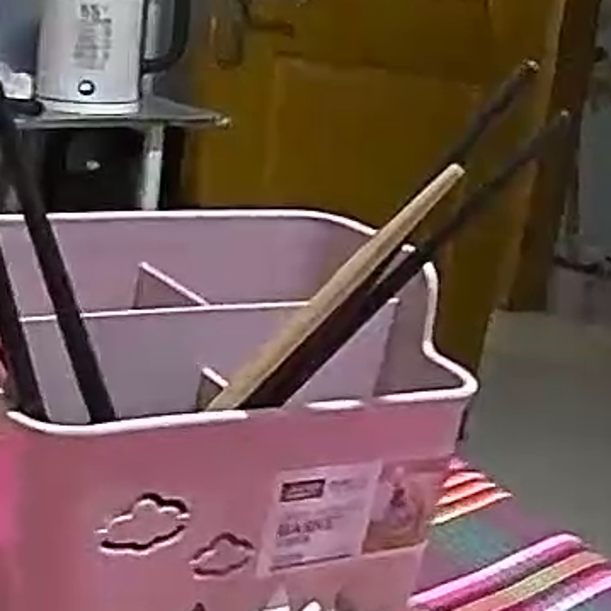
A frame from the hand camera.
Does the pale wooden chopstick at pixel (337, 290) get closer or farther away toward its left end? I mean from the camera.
Farther away.

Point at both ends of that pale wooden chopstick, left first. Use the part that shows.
(212, 413) and (462, 167)

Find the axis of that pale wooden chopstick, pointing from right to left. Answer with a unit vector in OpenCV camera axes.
(-0.69, 0.69, 0.24)

